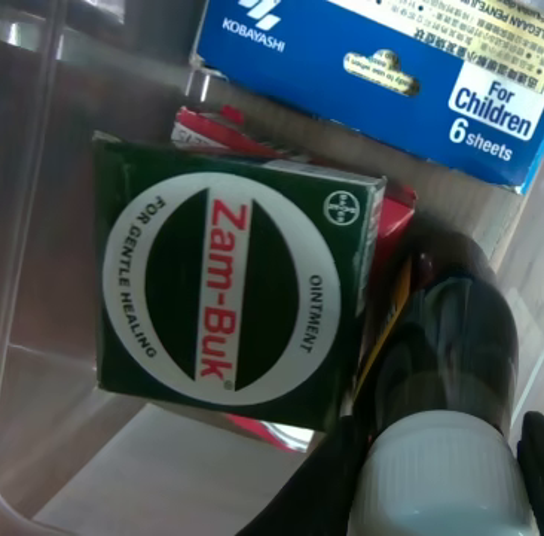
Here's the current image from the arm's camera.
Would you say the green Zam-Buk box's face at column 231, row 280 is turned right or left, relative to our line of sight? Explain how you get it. Normal (right, down, forward): x=-0.32, y=0.23, z=-0.92
Result: left
